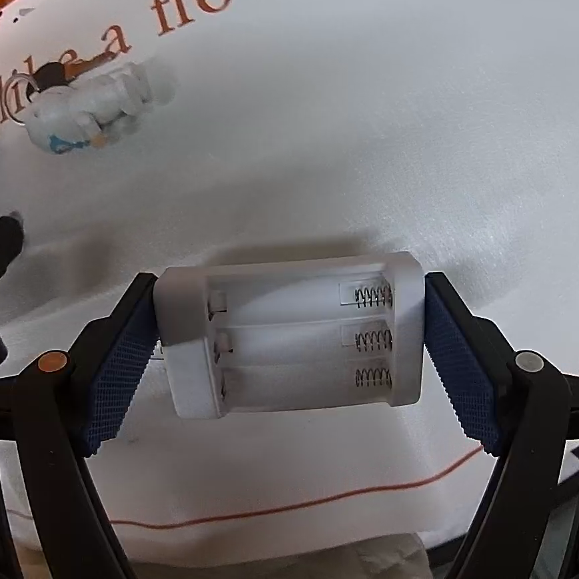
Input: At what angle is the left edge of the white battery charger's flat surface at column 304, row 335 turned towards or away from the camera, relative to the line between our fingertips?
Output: 2 deg away
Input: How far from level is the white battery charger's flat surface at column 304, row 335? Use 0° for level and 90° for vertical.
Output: 3 deg
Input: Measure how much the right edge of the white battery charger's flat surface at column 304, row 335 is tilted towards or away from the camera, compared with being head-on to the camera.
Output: 0 deg
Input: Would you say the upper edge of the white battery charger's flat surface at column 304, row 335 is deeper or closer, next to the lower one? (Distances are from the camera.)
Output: closer
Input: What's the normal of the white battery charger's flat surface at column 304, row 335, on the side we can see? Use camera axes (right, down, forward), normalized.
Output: (-0.03, 0.23, -0.97)
